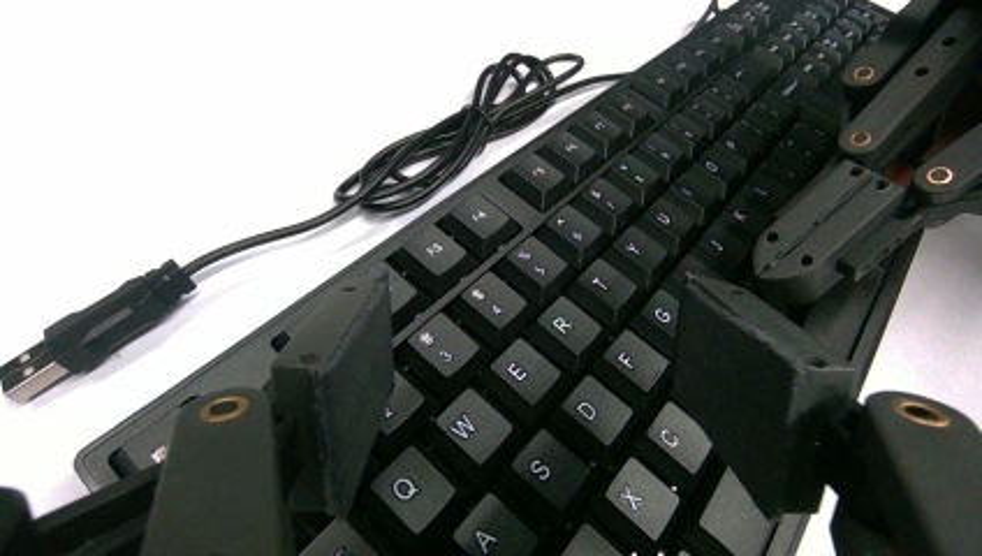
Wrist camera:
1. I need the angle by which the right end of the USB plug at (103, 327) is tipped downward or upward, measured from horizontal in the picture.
Up by 32 degrees.
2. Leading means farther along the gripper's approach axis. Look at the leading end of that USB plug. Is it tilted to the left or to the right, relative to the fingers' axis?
Right.
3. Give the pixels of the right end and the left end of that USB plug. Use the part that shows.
(185, 274) and (1, 391)
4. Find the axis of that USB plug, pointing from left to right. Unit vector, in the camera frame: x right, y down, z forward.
(0.67, -0.60, 0.43)
